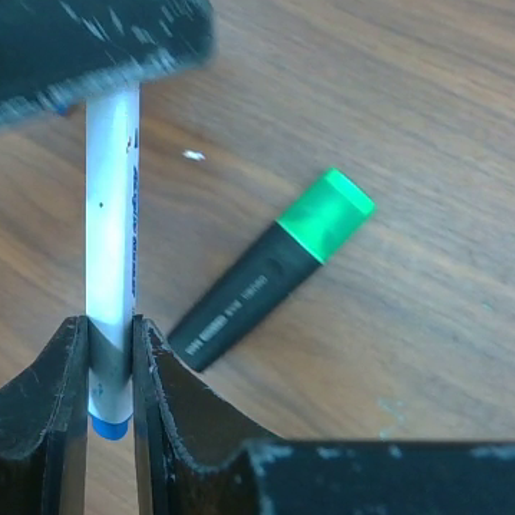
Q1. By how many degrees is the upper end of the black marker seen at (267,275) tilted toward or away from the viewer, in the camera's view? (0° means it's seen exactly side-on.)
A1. Toward by 6°.

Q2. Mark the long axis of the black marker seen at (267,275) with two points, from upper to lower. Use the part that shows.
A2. (356,185) and (183,359)

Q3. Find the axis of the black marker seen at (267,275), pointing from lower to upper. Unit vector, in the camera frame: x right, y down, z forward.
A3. x=0.68, y=-0.72, z=-0.10

